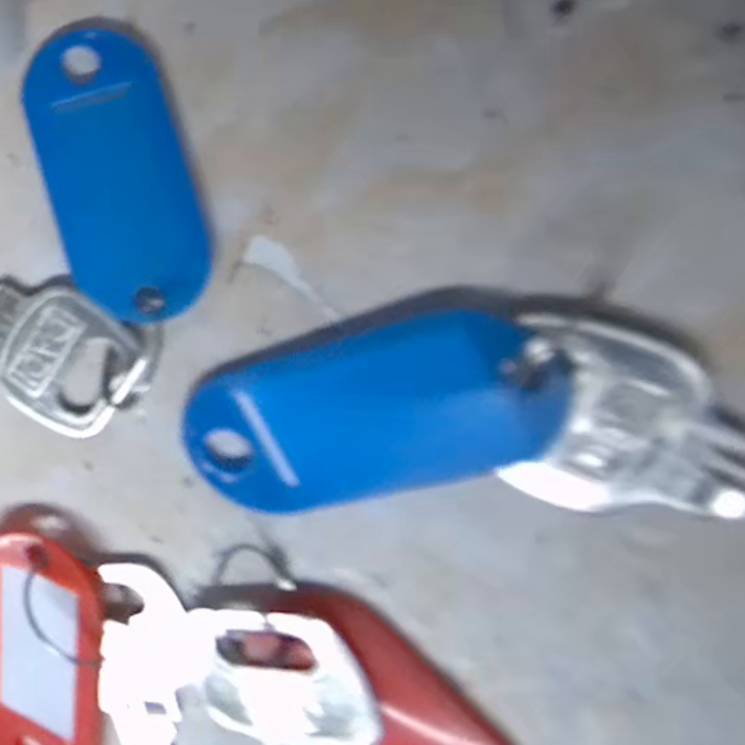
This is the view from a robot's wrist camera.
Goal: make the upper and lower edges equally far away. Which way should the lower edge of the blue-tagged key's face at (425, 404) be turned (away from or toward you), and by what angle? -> Turn it 16° toward me.
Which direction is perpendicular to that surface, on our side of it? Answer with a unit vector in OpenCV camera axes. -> x=-0.04, y=0.25, z=-0.97
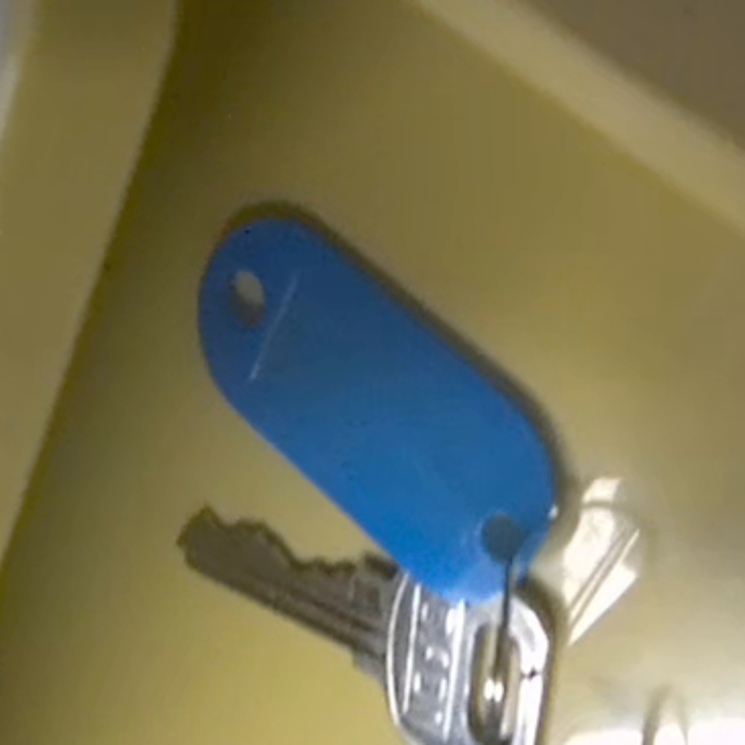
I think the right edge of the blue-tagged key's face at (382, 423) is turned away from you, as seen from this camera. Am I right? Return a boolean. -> False
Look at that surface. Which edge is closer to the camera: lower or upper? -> The upper edge.
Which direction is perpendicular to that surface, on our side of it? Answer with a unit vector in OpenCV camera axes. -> x=-0.58, y=0.19, z=-0.79
